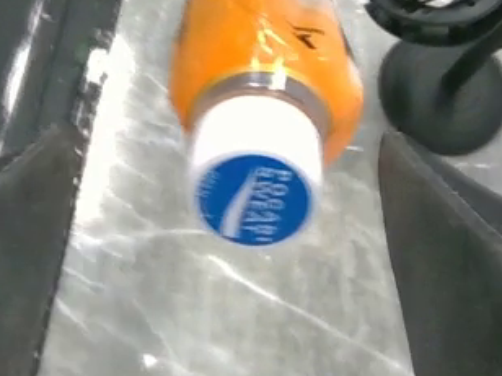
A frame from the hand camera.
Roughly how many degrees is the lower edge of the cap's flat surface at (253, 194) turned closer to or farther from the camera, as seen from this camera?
38 deg farther
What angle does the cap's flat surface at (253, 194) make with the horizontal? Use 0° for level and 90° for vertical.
50 deg
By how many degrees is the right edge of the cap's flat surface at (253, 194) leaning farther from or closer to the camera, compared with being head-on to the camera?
2 deg closer
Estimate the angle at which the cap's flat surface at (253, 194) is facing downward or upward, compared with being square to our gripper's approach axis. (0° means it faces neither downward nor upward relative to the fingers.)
23 deg up
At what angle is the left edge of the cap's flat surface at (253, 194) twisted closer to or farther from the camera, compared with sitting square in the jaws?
2 deg farther
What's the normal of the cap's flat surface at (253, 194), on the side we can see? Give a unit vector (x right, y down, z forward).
(-0.03, 0.60, -0.80)
